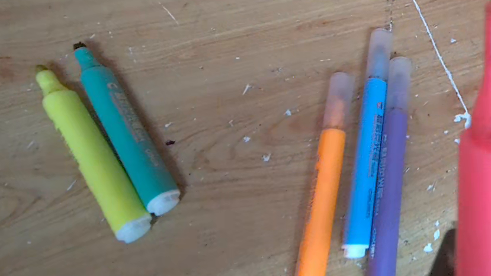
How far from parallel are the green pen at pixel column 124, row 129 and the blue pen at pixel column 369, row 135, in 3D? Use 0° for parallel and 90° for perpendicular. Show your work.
Ends: lower column 168, row 211; upper column 77, row 42
Axis, upper to lower (right, down, forward): x=0.49, y=0.76, z=-0.43
Other ends: upper column 381, row 29; lower column 355, row 258
Other axis, lower to upper: x=0.18, y=-0.95, z=0.24
Result: 42 degrees
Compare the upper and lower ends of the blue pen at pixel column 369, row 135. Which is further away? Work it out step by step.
Ends: lower column 355, row 258; upper column 381, row 29
Axis, upper to lower (right, down, forward): x=-0.18, y=0.95, z=-0.24
Result: upper
